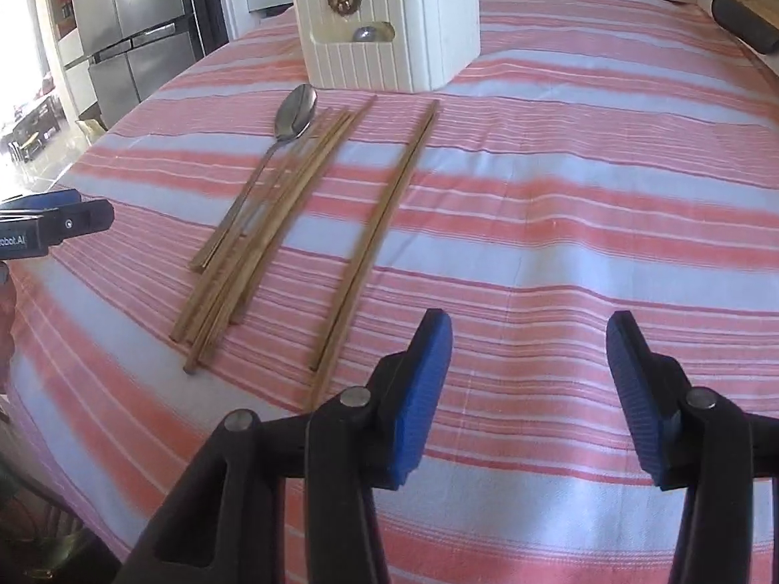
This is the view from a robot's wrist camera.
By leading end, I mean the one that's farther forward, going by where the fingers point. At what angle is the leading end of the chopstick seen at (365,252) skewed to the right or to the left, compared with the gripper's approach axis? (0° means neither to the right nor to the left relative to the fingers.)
4 deg right.

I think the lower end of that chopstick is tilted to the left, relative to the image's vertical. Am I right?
Yes.

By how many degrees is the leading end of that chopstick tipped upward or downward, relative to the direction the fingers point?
26 deg up.

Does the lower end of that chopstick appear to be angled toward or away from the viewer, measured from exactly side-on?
Toward.

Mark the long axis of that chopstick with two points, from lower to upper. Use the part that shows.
(306,408) and (439,101)

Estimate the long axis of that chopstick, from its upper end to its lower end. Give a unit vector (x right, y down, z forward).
(-0.28, 0.79, -0.55)

